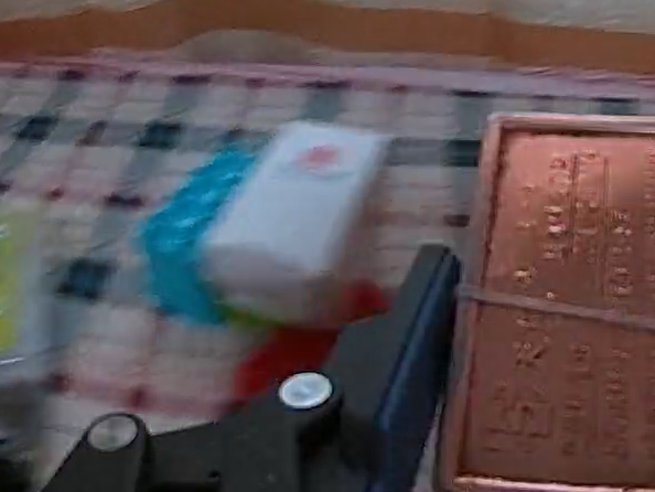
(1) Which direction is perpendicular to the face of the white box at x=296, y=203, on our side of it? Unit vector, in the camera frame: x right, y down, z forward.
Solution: [-0.05, -0.72, -0.70]
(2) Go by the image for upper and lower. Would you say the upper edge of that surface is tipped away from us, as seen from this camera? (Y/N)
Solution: Y
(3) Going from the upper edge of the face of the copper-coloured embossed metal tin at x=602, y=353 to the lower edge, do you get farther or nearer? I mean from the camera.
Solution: Nearer.
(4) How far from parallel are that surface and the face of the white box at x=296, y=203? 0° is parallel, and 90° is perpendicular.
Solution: 25°.
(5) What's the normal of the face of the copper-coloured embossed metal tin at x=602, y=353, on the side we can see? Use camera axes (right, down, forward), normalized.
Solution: [-0.33, -0.43, -0.84]
